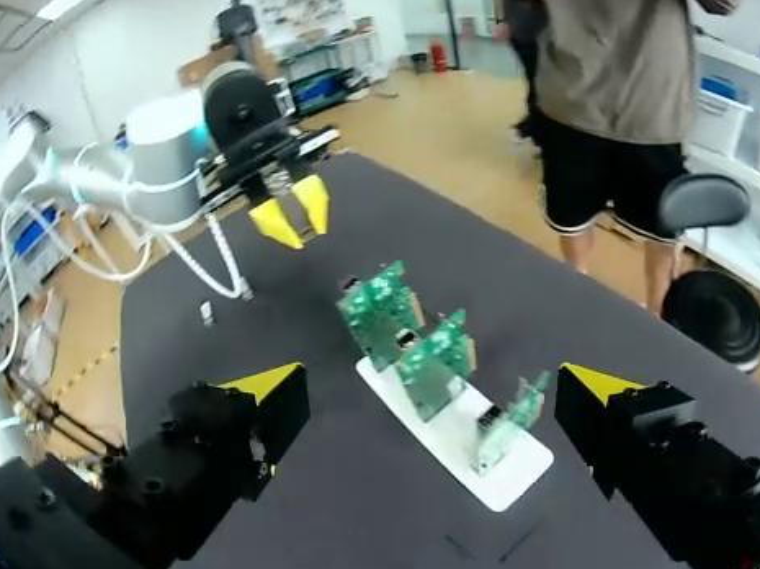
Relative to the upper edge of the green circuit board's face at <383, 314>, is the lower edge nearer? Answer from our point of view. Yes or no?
no
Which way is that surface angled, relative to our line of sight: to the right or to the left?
right
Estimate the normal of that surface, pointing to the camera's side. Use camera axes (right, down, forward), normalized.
(0.55, 0.48, -0.68)
